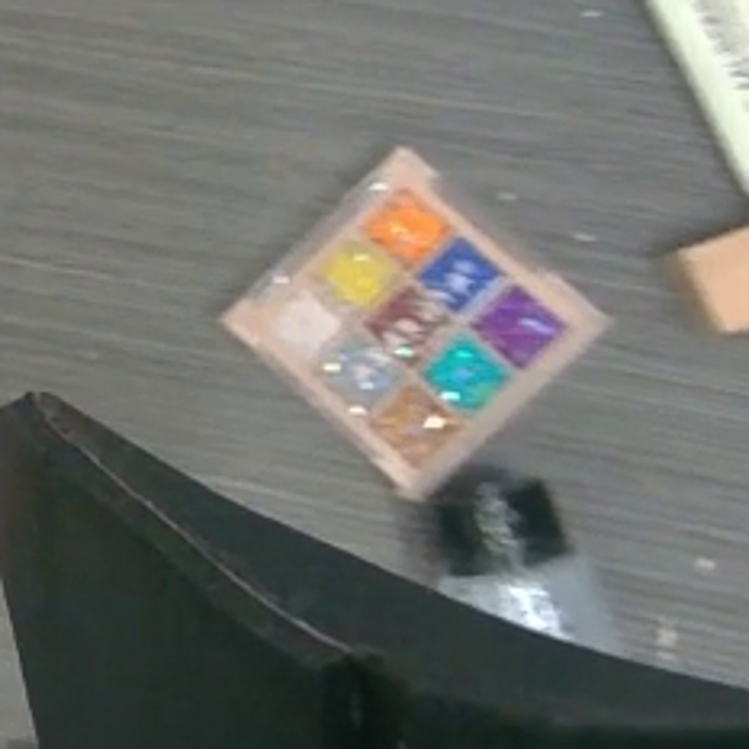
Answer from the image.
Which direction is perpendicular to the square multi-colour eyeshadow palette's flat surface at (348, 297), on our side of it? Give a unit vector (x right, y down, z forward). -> [0.26, -0.08, -0.96]
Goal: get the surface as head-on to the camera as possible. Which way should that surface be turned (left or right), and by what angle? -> turn it left by 14°
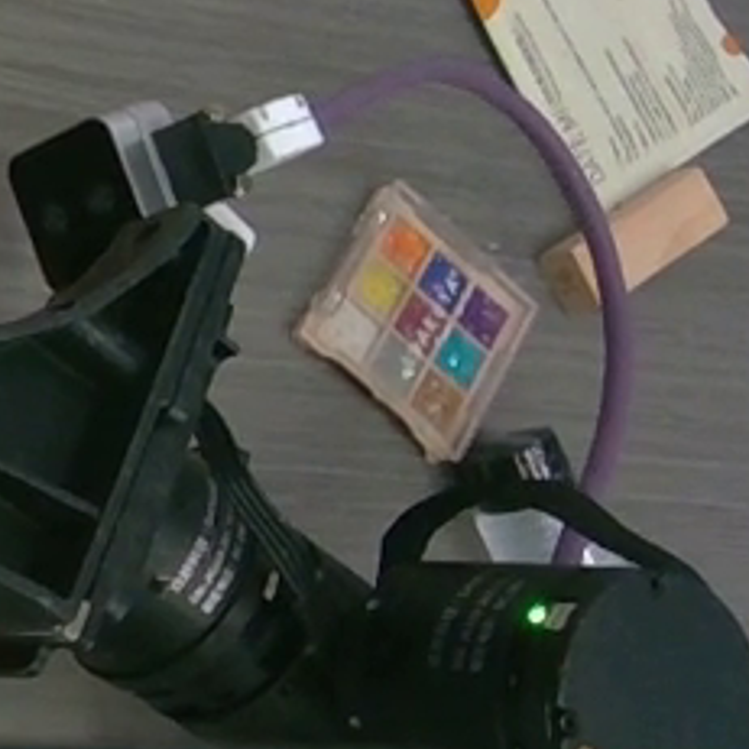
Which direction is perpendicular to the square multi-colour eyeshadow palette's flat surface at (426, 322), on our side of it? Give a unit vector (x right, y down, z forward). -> [0.70, -0.15, -0.70]
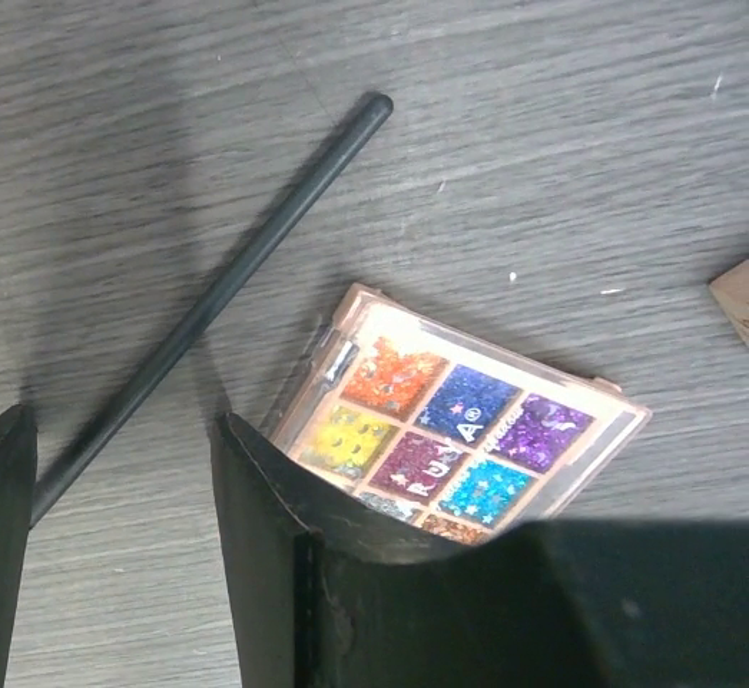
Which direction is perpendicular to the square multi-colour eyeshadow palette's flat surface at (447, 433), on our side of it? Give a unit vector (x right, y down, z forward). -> [0.27, 0.47, -0.84]
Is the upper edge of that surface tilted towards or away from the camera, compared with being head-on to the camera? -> towards
